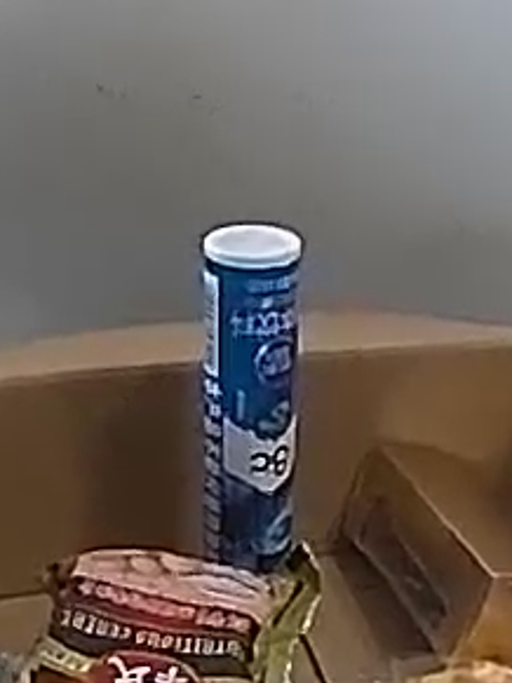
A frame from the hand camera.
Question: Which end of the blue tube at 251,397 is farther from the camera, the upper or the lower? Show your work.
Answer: Ends: upper 252,224; lower 249,571
Axis, lower to upper (right, down, forward): x=0.01, y=-0.91, z=-0.42
Result: the lower end

